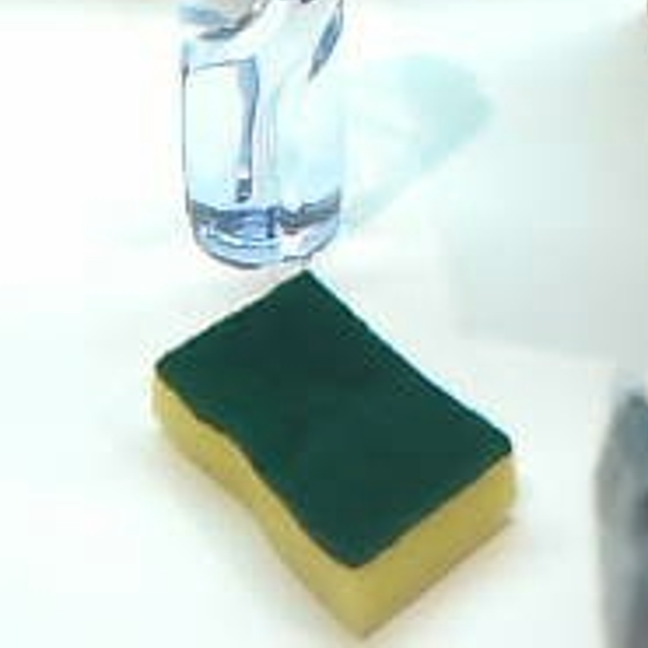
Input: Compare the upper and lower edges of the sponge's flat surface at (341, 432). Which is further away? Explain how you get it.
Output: Normal (right, down, forward): [-0.01, -0.70, -0.72]
Result: upper
